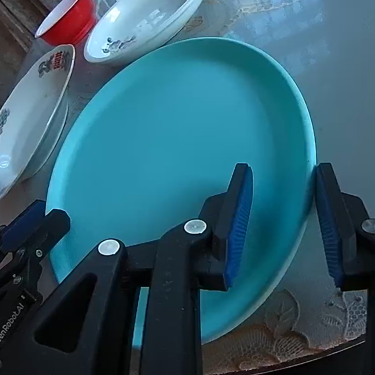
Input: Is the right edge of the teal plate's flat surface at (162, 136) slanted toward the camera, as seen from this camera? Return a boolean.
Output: True
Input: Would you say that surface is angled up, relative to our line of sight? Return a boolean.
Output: True
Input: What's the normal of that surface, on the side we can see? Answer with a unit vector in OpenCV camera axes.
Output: (-0.54, -0.29, -0.79)
